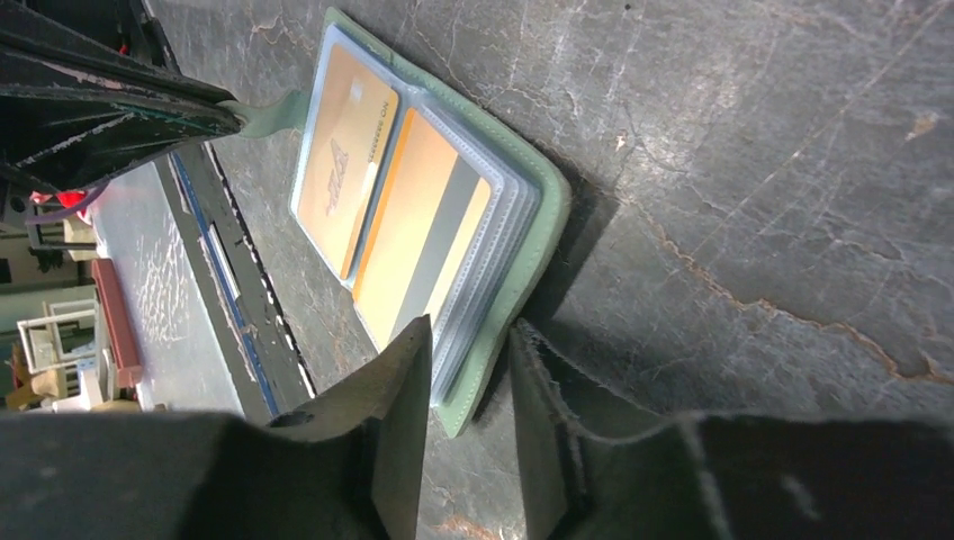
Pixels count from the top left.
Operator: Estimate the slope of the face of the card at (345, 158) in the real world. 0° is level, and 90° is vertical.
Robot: 4 degrees.
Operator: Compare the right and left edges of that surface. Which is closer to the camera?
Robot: The right edge.
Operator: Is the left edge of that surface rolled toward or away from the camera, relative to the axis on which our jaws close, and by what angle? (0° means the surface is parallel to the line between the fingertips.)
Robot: 49 degrees away from the camera.
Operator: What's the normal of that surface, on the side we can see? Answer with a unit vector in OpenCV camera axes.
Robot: (-0.75, 0.08, -0.66)
